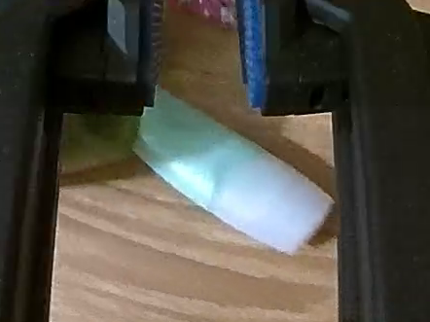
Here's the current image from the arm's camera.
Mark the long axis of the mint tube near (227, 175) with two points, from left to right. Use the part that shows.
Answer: (138, 111) and (319, 231)
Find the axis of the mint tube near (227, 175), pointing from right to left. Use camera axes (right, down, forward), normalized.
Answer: (-0.78, -0.59, 0.22)
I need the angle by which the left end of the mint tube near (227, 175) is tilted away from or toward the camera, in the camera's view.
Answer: 11° away
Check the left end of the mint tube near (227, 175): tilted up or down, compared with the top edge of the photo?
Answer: up
